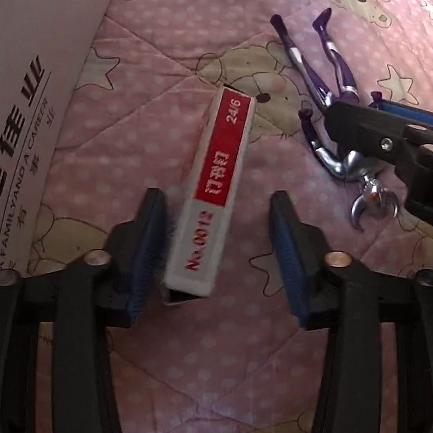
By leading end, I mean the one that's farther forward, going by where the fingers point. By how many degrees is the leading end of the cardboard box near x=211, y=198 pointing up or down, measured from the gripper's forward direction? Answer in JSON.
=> {"direction": "up", "degrees": 48}
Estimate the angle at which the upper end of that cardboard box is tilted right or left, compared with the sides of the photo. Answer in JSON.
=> {"direction": "right", "degrees": 15}
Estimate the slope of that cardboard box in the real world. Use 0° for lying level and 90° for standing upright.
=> 3 degrees
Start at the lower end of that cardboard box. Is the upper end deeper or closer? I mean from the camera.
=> Deeper
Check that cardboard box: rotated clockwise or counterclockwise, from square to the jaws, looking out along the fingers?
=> Clockwise
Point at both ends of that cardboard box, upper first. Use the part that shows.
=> x=239, y=90 and x=181, y=305
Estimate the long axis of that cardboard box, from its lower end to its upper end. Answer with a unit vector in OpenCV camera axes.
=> x=0.25, y=-0.96, z=0.15
